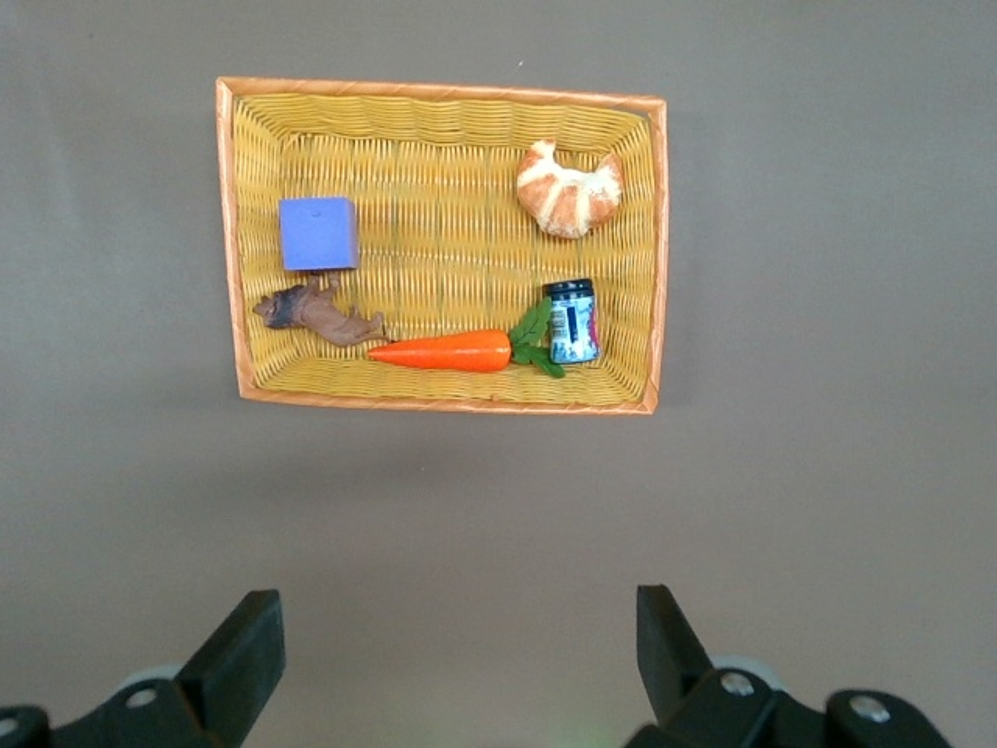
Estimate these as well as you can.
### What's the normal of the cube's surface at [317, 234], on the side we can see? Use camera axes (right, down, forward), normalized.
x=0.09, y=0.14, z=-0.99

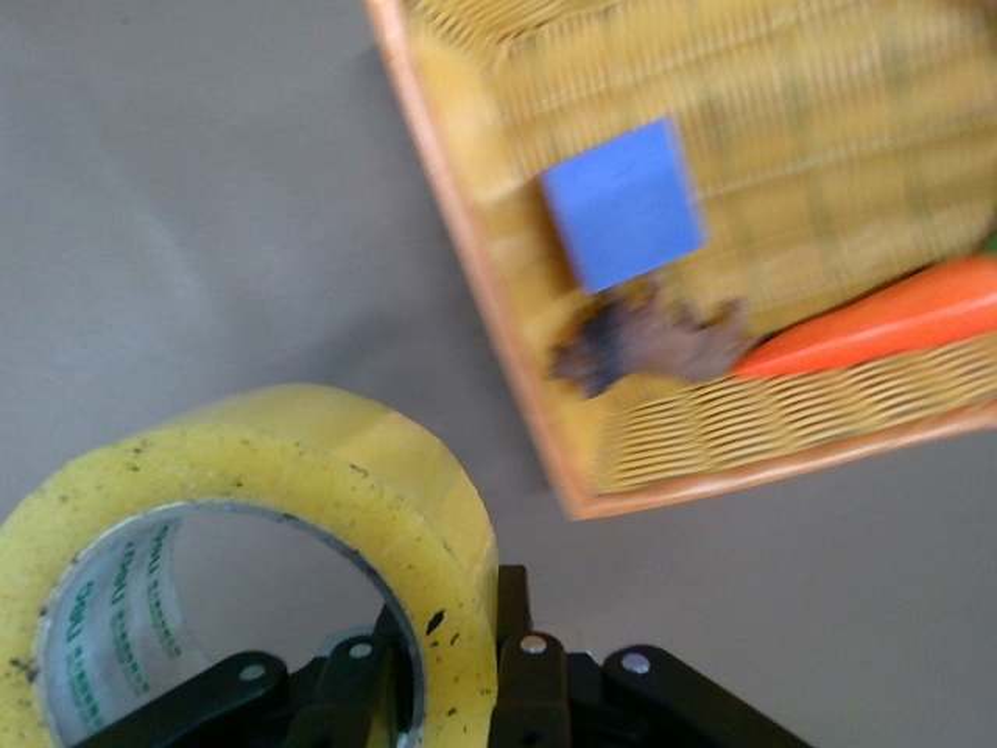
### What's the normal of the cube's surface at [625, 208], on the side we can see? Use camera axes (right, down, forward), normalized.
x=-0.03, y=0.29, z=-0.96

